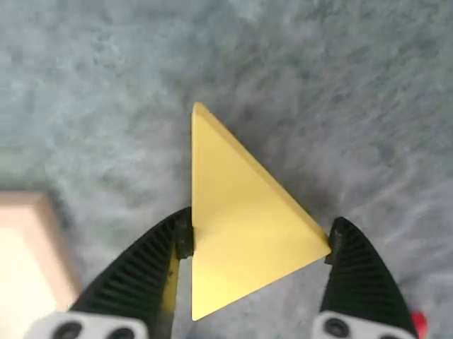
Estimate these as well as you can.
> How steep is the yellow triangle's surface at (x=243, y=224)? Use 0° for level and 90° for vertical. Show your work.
Normal (right, down, forward): [-0.08, 0.46, -0.88]
Up: [-0.03, 0.52, -0.86]
Result: 5 deg.
